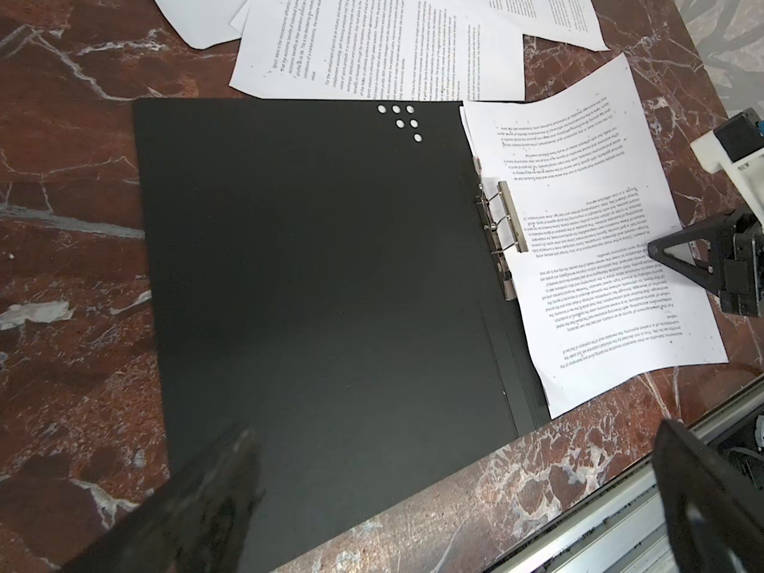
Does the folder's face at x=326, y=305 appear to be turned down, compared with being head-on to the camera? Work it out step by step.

Normal (right, down, forward): (0.27, -0.20, -0.94)
Result: No.

